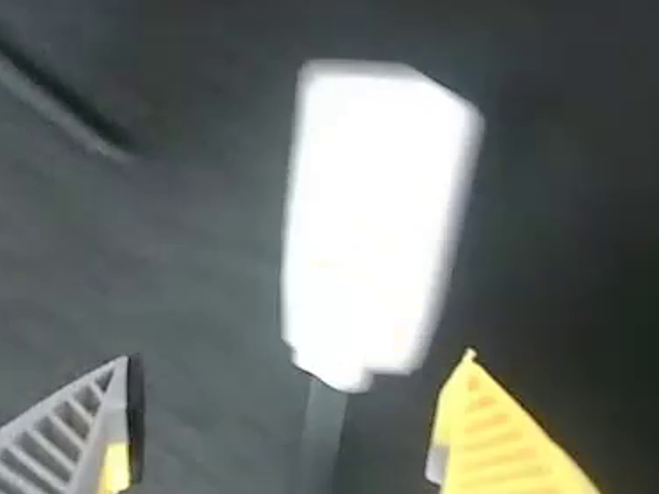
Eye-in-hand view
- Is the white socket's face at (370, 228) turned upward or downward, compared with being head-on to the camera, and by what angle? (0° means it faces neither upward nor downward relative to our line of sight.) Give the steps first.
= Normal (right, down, forward): [0.10, 0.27, -0.96]
Result: 15° downward
